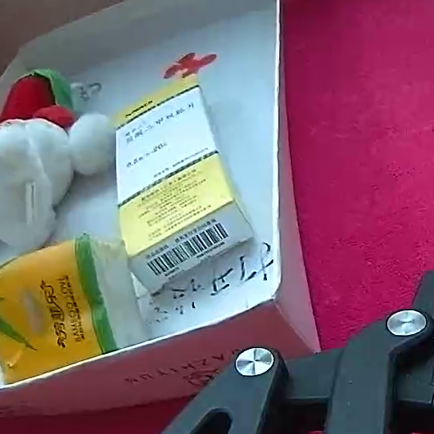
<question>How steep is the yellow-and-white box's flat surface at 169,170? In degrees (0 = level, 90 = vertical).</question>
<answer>2 degrees</answer>
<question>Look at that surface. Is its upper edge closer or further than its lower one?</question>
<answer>Further</answer>
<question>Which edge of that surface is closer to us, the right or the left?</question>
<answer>Right</answer>
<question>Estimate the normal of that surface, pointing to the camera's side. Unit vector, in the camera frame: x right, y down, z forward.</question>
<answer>[-0.43, -0.64, -0.64]</answer>
